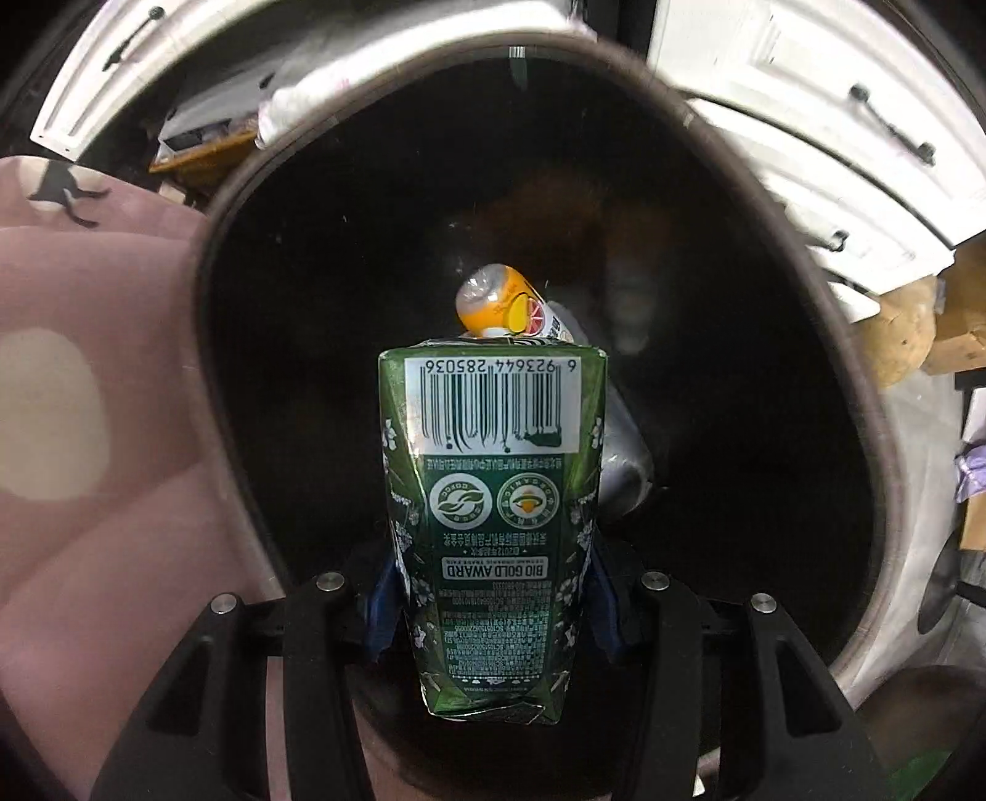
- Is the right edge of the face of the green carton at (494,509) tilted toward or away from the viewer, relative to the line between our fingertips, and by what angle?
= Toward the viewer by 3 degrees.
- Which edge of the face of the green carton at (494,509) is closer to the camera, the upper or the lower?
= The upper edge.
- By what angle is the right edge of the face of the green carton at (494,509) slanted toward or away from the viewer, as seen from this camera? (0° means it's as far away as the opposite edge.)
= Toward the viewer by 2 degrees.
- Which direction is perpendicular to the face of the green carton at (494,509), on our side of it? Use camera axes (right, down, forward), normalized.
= x=-0.04, y=0.11, z=-0.99
